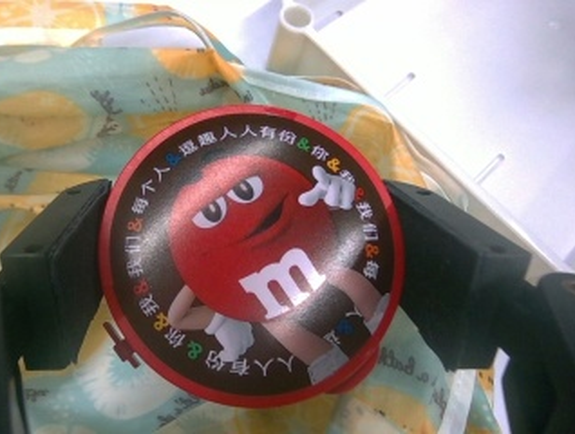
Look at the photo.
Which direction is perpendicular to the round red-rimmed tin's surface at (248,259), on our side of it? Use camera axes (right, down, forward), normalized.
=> [0.17, -0.19, -0.97]
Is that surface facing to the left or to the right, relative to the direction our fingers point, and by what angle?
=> 0 degrees
